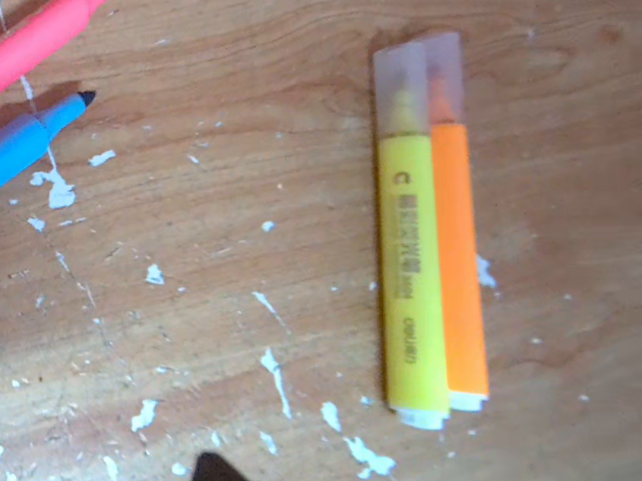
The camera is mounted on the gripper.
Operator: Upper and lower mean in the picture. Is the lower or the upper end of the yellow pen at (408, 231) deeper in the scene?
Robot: Upper
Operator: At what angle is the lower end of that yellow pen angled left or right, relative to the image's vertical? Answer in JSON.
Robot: {"direction": "right", "degrees": 3}
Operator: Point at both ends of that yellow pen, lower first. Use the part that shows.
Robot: (418, 428) and (397, 44)
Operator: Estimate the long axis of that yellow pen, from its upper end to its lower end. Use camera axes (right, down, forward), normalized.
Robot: [-0.01, 0.99, -0.16]
